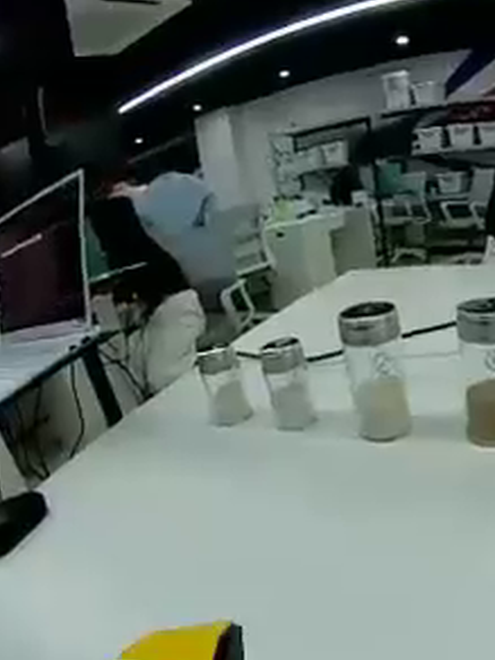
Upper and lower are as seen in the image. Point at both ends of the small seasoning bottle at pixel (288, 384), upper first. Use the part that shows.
(279, 338) and (297, 430)
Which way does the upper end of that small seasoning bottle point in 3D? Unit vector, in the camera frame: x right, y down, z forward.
[-0.20, -0.96, -0.21]
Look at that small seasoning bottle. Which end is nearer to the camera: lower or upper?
the upper end
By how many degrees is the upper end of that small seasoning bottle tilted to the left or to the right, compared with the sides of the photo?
to the left by 11 degrees
